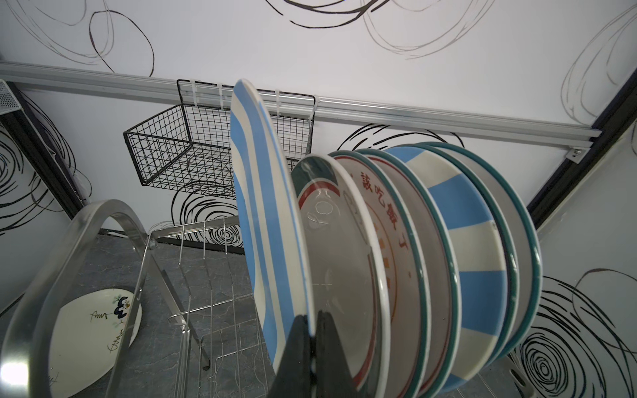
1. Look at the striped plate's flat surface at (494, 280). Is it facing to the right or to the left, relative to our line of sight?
to the left
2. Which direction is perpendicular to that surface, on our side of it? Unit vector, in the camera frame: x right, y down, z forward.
(-0.84, -0.10, -0.53)
